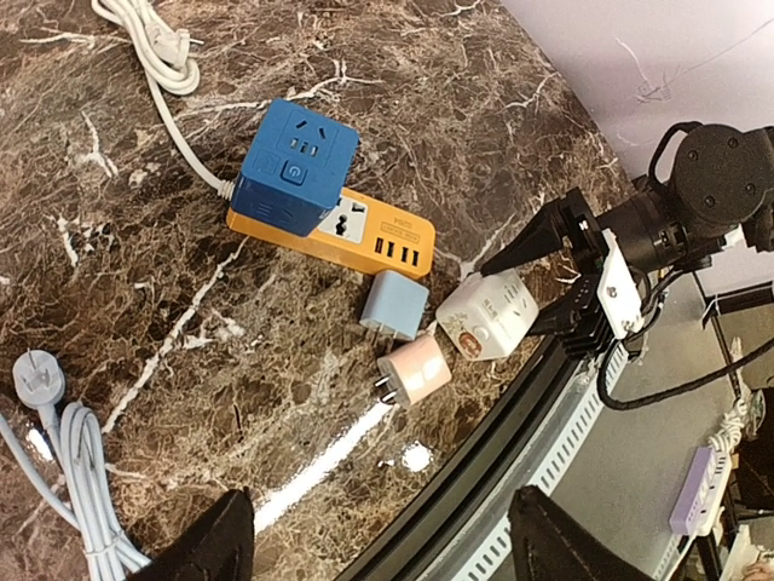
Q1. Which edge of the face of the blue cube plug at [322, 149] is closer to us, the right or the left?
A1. Left.

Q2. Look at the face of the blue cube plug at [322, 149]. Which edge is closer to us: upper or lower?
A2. Lower.

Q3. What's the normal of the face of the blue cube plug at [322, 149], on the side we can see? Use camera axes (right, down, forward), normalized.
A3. [0.44, -0.16, -0.89]

